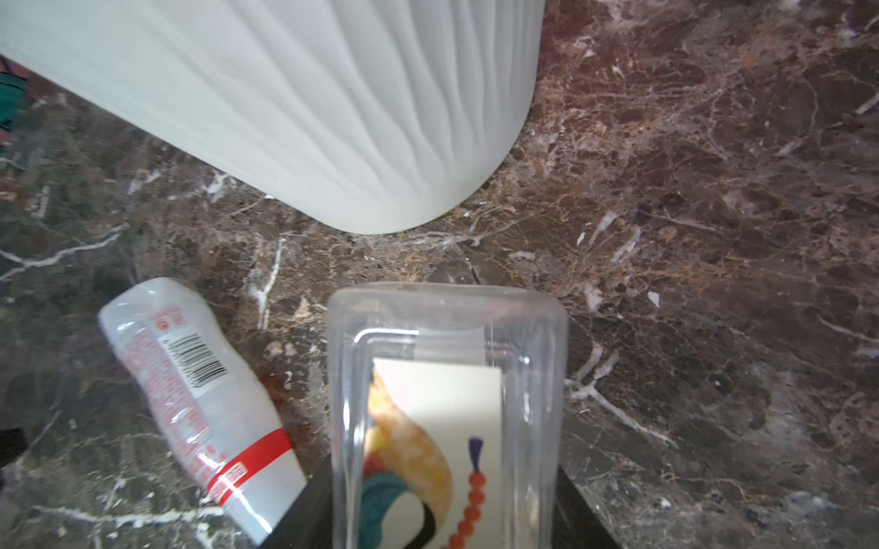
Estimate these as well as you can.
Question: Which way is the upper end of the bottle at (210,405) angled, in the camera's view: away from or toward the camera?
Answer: Away.

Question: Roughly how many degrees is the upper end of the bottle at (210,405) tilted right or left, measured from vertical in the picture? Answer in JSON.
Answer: {"direction": "left", "degrees": 32}

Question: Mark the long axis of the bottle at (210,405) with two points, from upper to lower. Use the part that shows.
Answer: (135,285) and (282,519)

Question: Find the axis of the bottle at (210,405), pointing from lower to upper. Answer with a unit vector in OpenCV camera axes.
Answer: x=-0.67, y=-0.72, z=0.19

